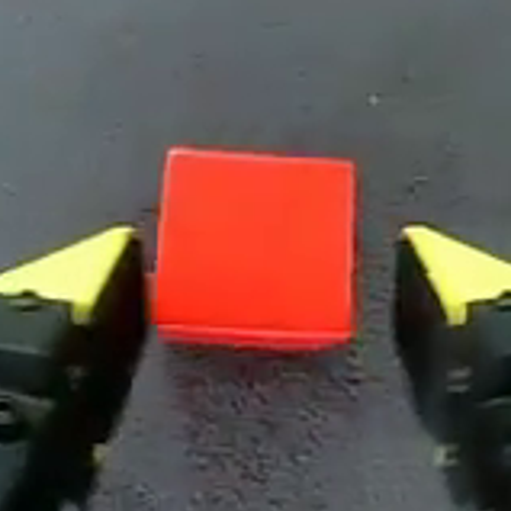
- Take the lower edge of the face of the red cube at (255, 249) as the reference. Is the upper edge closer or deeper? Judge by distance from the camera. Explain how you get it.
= Normal (right, down, forward): (0.08, -0.20, -0.98)
Result: deeper
